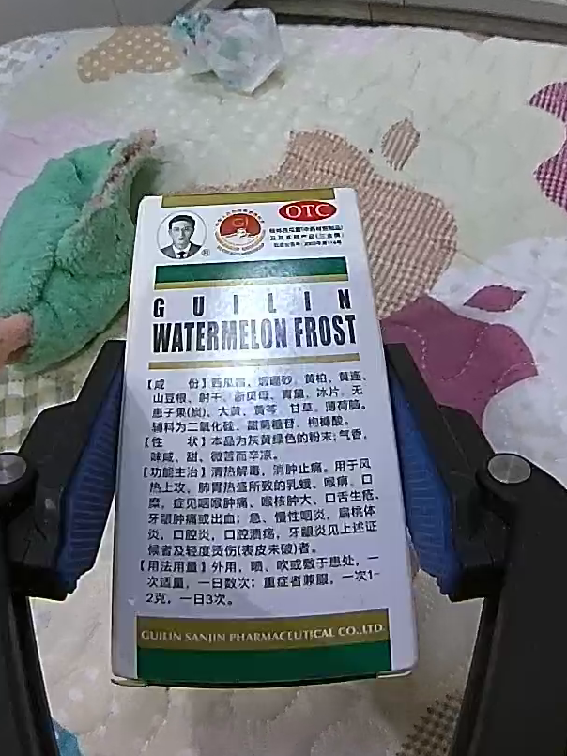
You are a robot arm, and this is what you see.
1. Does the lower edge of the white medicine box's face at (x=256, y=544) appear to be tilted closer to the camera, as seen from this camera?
Yes.
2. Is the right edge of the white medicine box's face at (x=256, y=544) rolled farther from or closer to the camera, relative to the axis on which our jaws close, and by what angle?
Closer by 3 degrees.
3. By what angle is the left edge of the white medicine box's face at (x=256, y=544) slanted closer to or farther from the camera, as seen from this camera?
Farther by 2 degrees.
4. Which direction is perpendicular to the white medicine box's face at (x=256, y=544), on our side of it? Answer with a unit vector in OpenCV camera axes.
x=0.01, y=-0.45, z=-0.89
